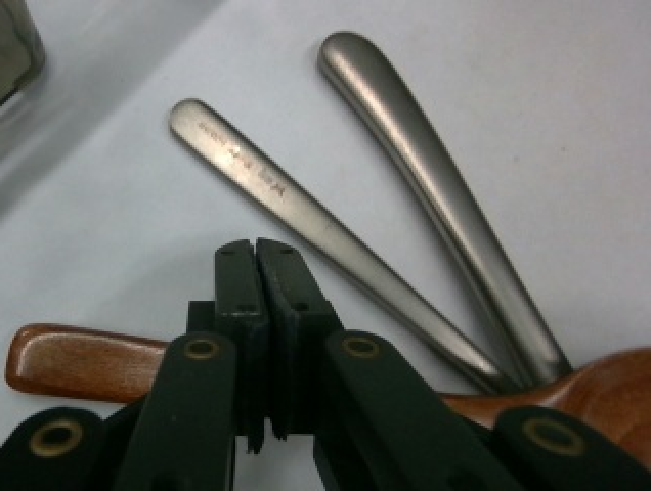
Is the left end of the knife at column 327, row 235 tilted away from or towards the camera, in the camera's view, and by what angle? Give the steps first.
Ends: left column 174, row 106; right column 504, row 385
Axis, right to left (right, down, forward): x=-0.75, y=-0.66, z=-0.03
Result: 1° towards the camera
